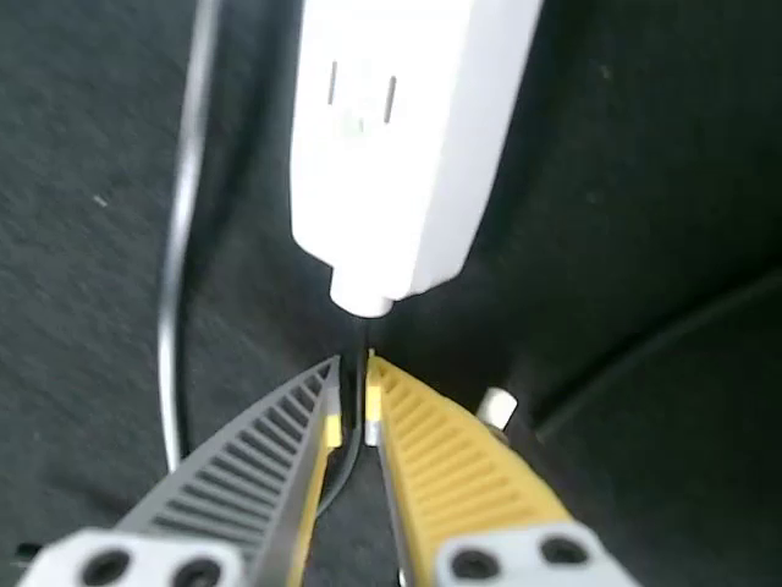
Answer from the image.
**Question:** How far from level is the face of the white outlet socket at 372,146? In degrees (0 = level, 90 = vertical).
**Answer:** 28°

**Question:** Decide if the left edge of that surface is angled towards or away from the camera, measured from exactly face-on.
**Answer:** away from the camera

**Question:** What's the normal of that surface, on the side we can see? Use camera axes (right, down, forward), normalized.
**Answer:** [-0.52, 0.27, -0.81]

